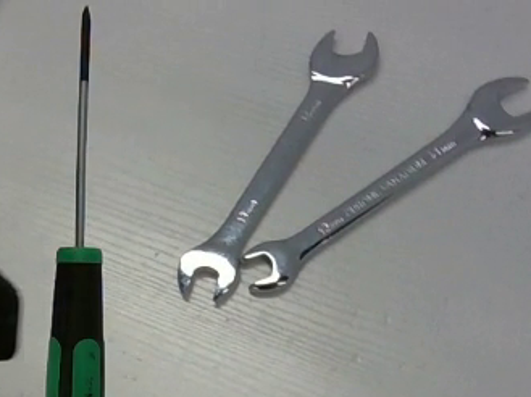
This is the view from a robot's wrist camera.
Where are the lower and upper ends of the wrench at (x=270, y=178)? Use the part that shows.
(x=192, y=302) and (x=363, y=30)
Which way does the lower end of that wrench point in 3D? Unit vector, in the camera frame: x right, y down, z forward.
x=-0.47, y=0.78, z=-0.42
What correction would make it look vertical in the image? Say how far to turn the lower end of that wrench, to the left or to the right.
turn it right by 32 degrees
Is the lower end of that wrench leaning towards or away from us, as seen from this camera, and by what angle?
towards by 27 degrees
